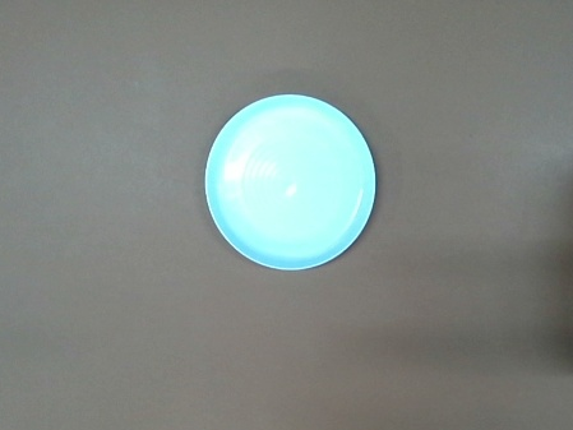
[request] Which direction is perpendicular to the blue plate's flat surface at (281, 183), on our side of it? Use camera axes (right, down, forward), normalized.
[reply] (-0.07, 0.03, -1.00)
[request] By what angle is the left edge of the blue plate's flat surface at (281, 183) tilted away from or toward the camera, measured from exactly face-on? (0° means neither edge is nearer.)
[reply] Away from the camera by 5 degrees.
